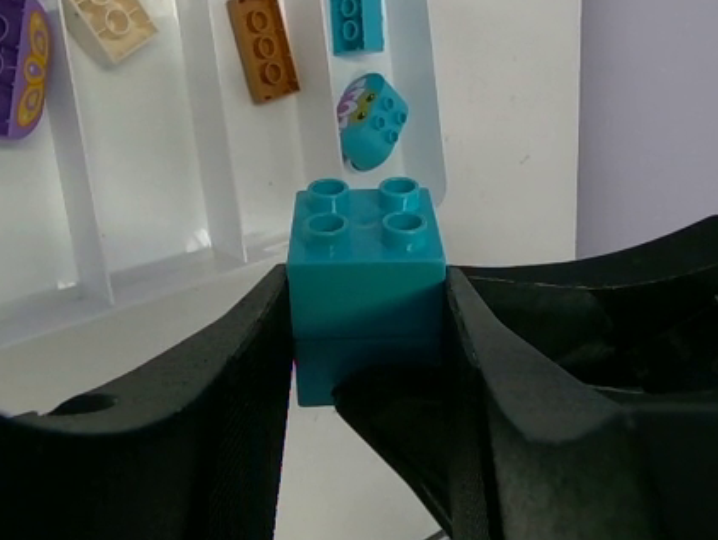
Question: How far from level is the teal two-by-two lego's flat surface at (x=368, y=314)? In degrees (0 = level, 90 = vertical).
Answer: 49°

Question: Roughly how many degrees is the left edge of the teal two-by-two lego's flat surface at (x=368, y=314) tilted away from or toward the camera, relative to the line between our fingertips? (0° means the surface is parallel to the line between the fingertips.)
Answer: toward the camera by 6°

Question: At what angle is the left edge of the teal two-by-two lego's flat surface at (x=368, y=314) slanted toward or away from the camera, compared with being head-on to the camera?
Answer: toward the camera by 4°

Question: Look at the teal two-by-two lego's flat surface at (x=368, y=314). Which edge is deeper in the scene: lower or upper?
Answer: the lower edge

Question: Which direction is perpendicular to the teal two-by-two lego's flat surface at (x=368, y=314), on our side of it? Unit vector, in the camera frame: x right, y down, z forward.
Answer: x=0.04, y=0.54, z=-0.84

